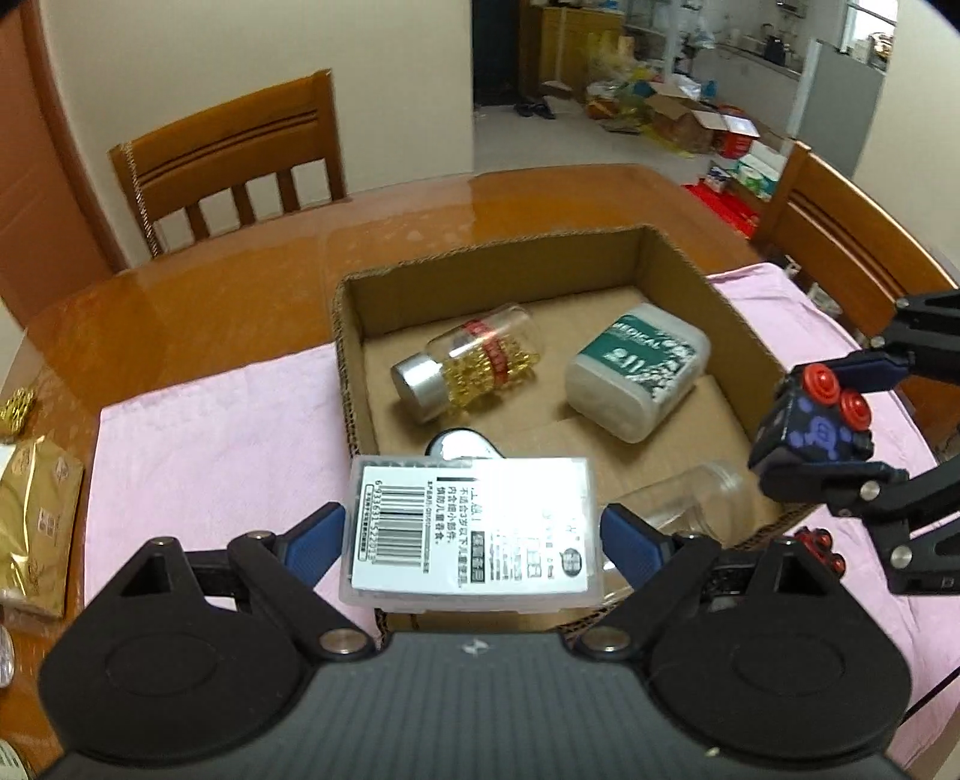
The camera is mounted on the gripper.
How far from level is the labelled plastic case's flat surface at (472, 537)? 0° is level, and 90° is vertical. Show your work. Normal (right, down, forward): [0.01, -0.50, -0.87]
Up: [0.01, -0.62, -0.79]
Result: 8 degrees
